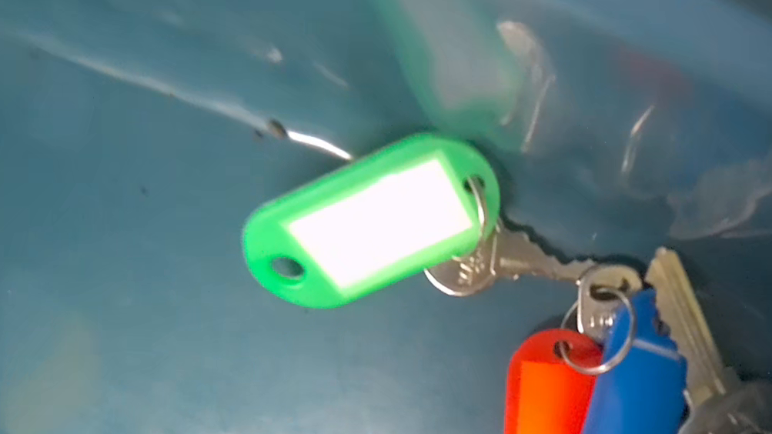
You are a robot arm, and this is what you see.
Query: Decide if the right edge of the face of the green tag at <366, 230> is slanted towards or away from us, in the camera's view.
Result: Towards us
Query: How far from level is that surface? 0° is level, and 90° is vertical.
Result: 11 deg
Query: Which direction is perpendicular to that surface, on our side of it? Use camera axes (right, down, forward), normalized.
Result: (-0.20, 0.10, -0.97)
